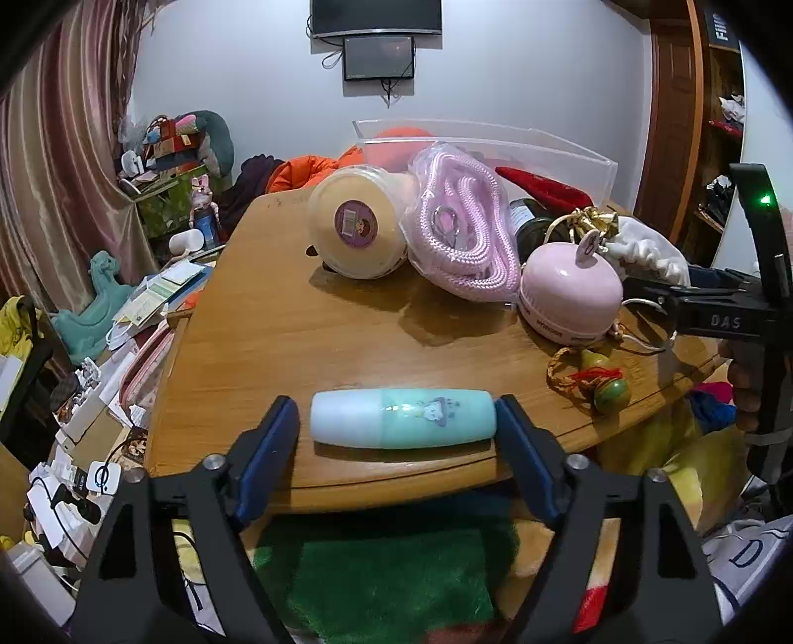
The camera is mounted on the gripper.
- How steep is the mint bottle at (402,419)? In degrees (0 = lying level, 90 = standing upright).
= 2 deg.
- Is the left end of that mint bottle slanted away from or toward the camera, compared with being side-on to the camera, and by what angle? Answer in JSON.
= {"direction": "toward", "degrees": 5}
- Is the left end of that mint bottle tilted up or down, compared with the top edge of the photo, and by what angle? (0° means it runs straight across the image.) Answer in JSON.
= {"direction": "down", "degrees": 2}
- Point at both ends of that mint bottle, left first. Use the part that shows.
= (309,419) and (495,413)
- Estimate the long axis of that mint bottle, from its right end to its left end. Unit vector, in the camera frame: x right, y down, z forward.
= (-1.00, 0.01, -0.06)
